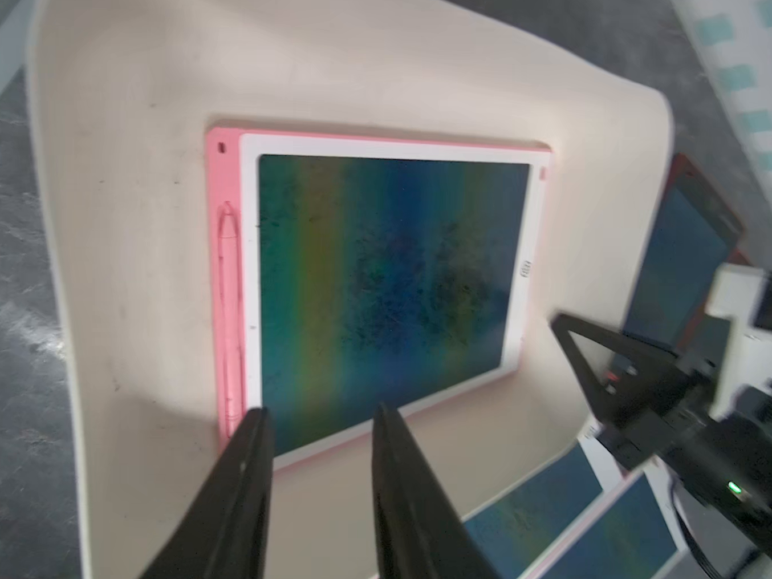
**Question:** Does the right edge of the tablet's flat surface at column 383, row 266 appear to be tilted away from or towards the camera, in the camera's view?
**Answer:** Away

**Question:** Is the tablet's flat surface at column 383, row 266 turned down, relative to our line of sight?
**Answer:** Yep

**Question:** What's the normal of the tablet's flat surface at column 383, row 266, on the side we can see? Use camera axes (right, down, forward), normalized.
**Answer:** x=0.64, y=0.30, z=-0.71

